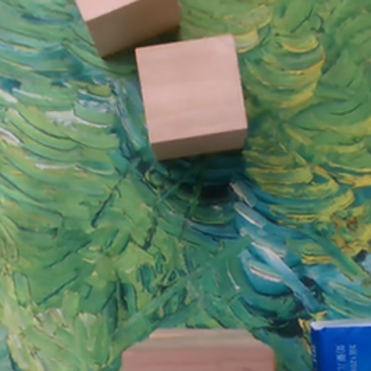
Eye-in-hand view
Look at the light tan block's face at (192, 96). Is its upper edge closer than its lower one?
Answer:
Nope
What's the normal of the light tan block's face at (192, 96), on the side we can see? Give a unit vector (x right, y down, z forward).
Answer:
x=-0.02, y=-0.17, z=-0.99
